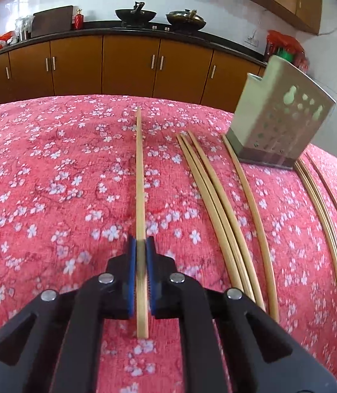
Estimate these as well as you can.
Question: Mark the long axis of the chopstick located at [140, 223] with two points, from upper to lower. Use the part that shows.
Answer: [138, 106] and [143, 338]

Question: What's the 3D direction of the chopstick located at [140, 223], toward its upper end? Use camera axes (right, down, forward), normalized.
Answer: x=-0.11, y=-0.78, z=0.62

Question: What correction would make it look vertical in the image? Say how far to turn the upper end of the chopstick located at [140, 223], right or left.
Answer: Turn it right by 1 degree

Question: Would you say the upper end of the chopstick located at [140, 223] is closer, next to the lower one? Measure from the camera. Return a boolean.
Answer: False

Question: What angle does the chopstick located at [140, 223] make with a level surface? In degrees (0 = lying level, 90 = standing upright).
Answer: 1 degree

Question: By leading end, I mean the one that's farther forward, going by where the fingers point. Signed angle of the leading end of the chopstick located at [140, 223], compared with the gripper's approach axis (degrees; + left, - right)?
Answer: 1

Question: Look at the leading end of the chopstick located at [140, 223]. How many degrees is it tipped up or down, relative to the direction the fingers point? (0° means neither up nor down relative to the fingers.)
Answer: Up by 36 degrees

